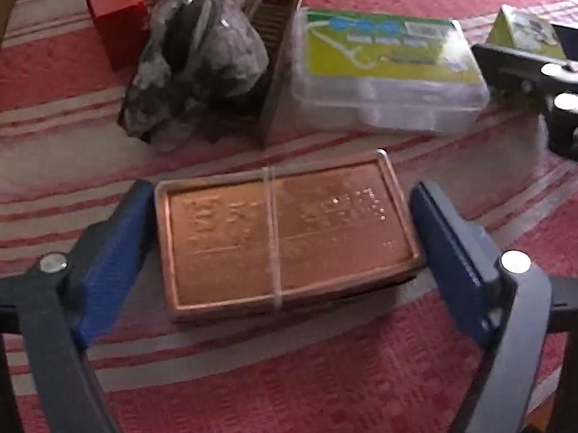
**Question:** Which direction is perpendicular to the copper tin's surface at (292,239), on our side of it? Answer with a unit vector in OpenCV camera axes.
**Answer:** x=0.05, y=-0.39, z=-0.92

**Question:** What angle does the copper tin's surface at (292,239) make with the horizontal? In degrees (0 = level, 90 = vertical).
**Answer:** 2 deg.

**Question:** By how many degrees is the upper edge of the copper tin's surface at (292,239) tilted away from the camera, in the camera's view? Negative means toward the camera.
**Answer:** 20

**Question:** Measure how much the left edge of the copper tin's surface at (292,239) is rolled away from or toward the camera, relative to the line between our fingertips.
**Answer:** Toward by 2 deg.

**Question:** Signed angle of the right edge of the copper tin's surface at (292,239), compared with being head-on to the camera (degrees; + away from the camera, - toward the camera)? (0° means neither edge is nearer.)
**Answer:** 4

